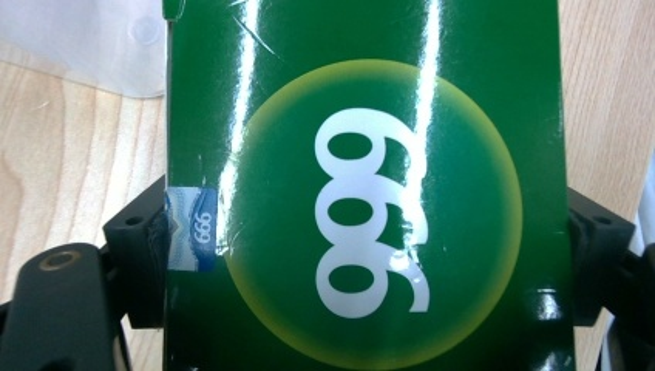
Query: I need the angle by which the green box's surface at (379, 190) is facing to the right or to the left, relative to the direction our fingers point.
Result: 0 degrees
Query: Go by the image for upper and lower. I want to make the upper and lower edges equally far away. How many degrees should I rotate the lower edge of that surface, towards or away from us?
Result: 0 degrees
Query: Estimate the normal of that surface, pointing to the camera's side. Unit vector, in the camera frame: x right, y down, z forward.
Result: (0.00, -0.01, -1.00)
